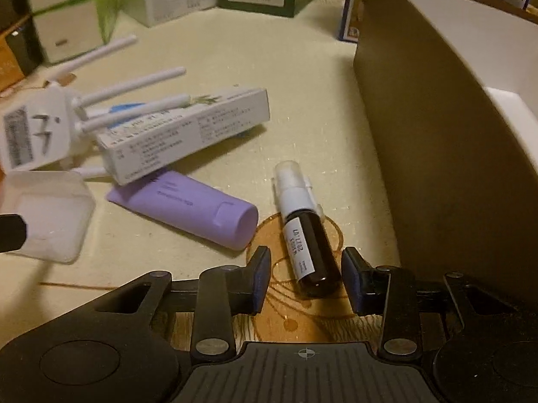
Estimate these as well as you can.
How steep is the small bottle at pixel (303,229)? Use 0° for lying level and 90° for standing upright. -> 4°
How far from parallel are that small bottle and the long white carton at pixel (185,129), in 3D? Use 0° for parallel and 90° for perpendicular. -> 60°
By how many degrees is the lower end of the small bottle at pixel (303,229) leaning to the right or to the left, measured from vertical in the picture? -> 17° right
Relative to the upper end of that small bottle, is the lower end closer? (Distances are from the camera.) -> yep
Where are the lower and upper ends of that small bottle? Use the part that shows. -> (324,296) and (283,161)
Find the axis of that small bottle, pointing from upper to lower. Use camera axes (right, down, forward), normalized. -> (0.17, 0.75, -0.64)
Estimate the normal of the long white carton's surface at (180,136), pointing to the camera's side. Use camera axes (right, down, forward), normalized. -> (0.63, 0.34, -0.70)
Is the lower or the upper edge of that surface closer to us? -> upper
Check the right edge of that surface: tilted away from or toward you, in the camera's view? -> away
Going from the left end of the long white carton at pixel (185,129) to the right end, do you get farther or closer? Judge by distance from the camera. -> farther
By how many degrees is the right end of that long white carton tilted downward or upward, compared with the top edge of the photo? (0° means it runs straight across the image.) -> 22° up
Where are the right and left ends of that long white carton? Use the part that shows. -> (268,98) and (105,165)
